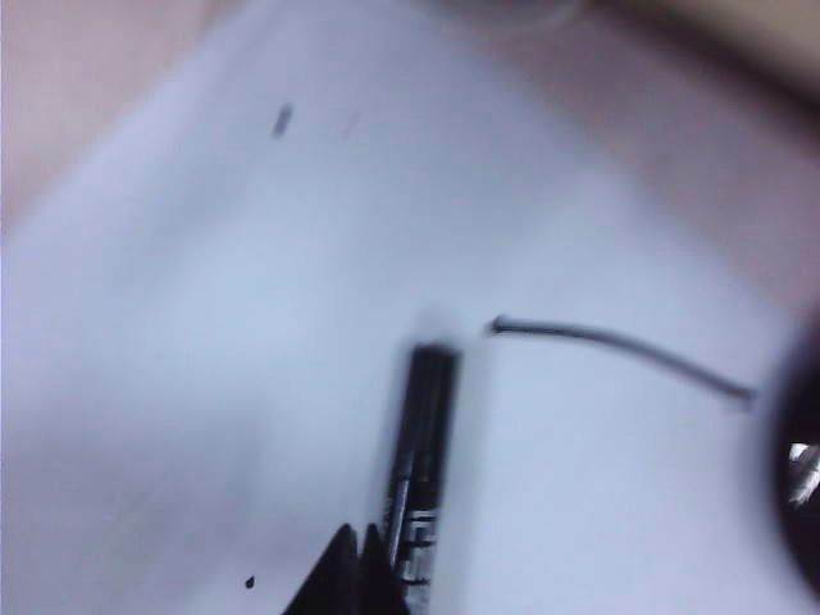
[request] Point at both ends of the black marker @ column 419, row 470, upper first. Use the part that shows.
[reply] column 434, row 344 and column 402, row 612
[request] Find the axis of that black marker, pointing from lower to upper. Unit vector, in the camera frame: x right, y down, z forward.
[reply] [0.12, -0.99, 0.07]
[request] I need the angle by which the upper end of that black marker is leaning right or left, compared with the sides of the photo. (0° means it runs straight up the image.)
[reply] right by 7°
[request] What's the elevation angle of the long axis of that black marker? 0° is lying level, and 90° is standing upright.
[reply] 1°
